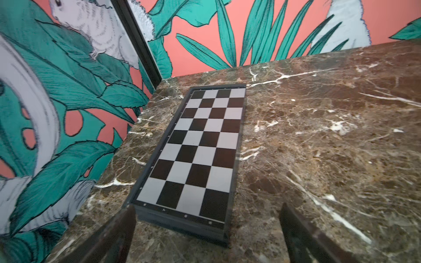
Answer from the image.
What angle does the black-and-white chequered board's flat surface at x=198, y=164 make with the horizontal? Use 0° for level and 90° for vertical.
1°
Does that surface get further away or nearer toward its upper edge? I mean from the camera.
further away
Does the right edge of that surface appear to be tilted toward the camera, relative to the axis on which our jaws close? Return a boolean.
true
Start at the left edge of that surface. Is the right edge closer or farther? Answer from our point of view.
closer
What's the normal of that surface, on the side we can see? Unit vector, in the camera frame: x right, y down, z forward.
[-0.20, -0.68, -0.70]
